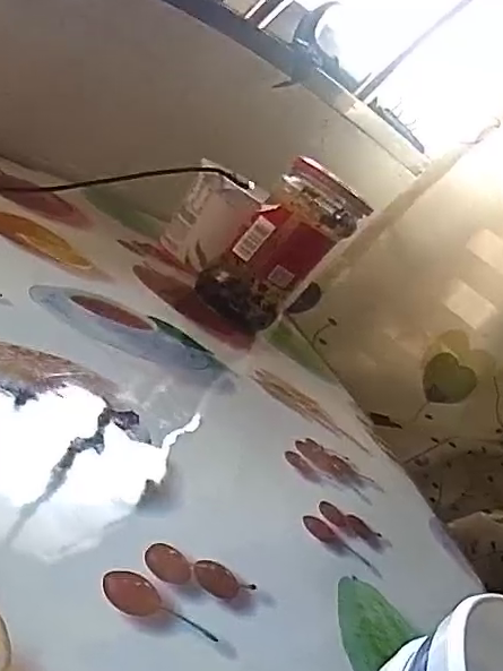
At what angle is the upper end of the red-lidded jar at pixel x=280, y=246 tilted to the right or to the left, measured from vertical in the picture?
38° right
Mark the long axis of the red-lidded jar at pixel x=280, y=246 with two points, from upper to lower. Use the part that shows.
x=337, y=176 and x=226, y=318
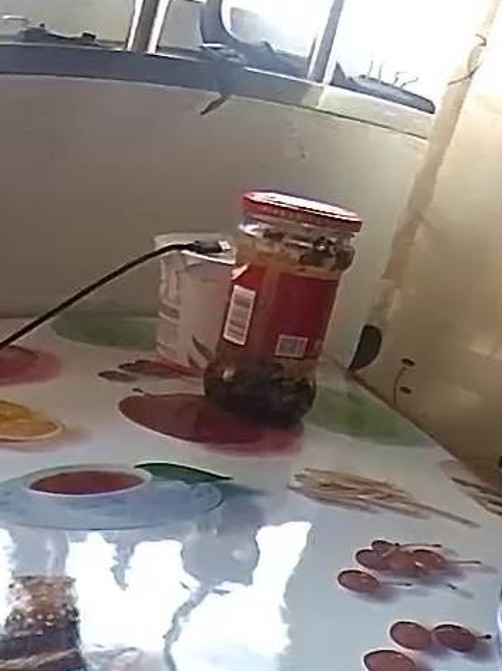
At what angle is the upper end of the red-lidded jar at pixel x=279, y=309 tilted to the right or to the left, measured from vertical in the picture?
13° right
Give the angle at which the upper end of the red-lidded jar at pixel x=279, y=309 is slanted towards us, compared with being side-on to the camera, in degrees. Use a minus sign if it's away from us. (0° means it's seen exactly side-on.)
12
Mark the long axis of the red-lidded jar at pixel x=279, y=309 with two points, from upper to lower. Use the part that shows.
x=306, y=198 and x=254, y=422
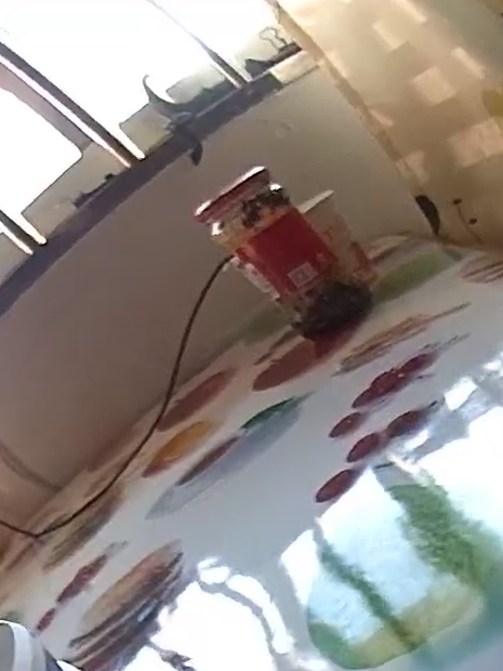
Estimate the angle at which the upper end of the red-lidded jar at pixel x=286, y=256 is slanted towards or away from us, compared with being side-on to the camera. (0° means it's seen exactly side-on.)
6° towards
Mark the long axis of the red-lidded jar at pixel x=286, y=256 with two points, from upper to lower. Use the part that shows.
x=223, y=189 and x=347, y=326
